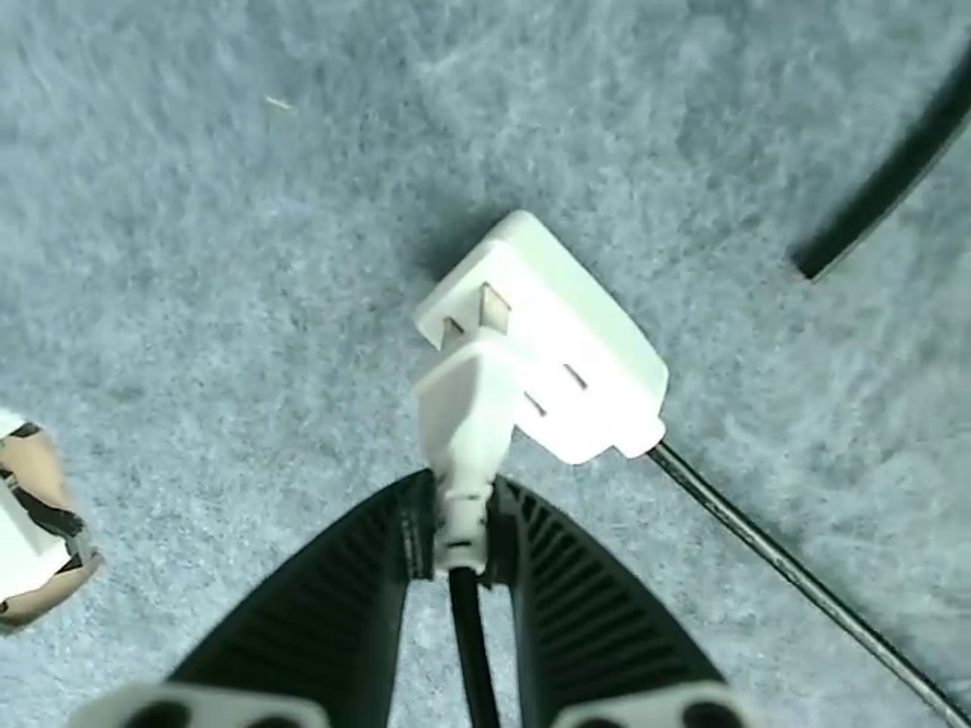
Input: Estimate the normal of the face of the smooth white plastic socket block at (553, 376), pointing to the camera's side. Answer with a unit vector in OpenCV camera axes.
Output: x=-0.18, y=0.56, z=-0.81
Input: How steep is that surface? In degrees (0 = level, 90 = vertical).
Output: 7 degrees
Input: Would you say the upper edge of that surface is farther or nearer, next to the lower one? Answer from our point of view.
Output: nearer
